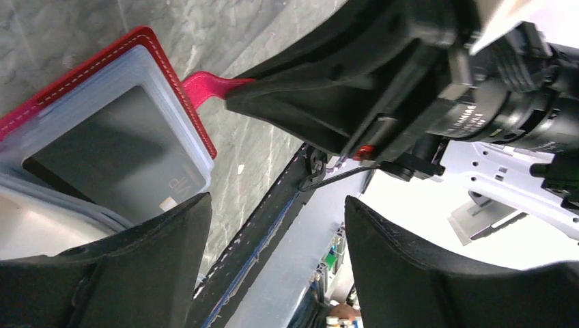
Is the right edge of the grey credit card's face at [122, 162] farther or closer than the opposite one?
farther
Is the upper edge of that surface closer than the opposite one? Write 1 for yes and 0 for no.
1
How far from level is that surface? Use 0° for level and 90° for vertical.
5 degrees
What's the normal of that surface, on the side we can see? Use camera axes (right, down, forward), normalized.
(0.79, 0.40, -0.46)
